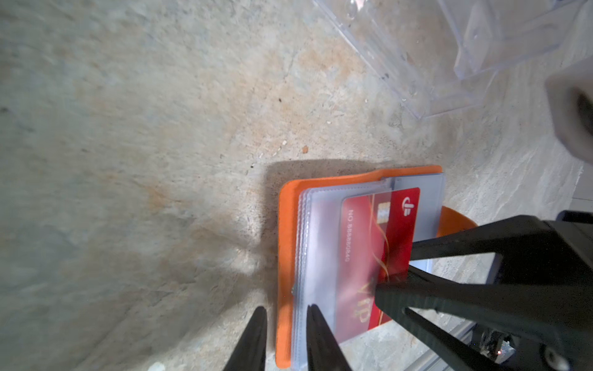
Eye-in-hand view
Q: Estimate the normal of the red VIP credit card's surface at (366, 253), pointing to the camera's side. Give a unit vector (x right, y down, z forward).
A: [0.49, 0.17, -0.85]
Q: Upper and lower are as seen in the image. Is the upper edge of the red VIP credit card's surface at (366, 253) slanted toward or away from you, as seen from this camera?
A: toward me
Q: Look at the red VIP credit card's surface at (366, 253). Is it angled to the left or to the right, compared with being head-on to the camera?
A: to the right
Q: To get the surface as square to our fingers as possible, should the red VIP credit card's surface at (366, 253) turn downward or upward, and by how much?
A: turn it downward by 13 degrees
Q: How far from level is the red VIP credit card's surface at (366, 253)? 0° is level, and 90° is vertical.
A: 1 degree
